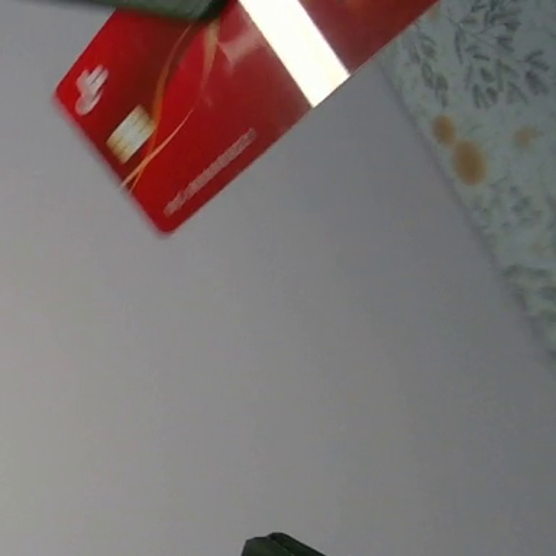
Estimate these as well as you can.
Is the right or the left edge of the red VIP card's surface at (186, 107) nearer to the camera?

right

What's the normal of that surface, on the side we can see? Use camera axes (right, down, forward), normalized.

(-0.31, 0.18, -0.93)

